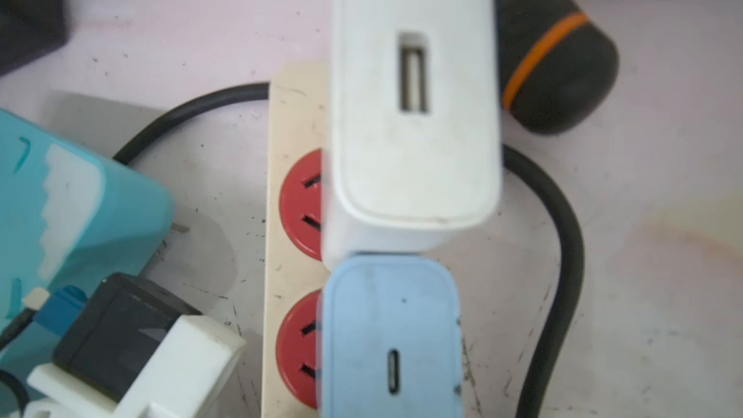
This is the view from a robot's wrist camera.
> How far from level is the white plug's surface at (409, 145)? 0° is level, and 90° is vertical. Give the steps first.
Normal (right, down, forward): x=0.11, y=-0.32, z=-0.94
Up: x=-0.15, y=-0.28, z=-0.95
Result: 15 deg
